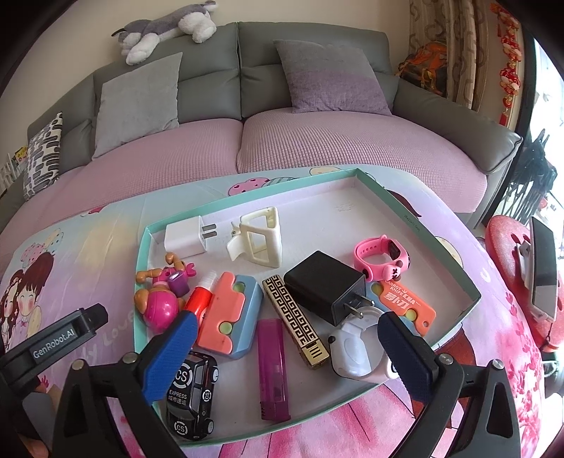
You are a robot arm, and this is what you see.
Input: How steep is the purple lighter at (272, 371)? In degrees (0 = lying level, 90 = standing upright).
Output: 1°
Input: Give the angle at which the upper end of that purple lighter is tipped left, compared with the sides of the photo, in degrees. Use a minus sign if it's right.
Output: 4
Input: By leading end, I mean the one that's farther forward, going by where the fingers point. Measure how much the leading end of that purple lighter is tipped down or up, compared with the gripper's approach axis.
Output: up by 35°
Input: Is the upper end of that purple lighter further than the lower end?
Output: yes
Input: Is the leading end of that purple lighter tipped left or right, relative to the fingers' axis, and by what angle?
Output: left by 5°
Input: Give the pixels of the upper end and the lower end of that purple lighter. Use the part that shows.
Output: (269, 319) and (276, 421)
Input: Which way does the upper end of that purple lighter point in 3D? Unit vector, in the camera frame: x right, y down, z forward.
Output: [-0.07, -0.69, 0.72]
